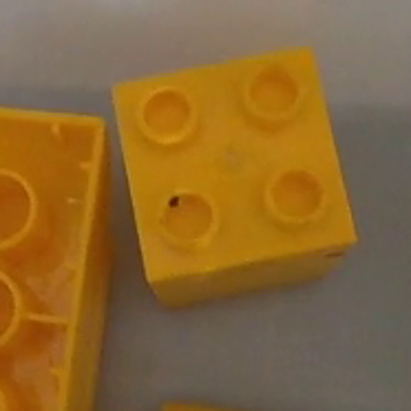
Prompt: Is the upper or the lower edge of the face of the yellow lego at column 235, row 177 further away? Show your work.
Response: Normal (right, down, forward): (-0.07, -0.24, -0.97)
Result: upper

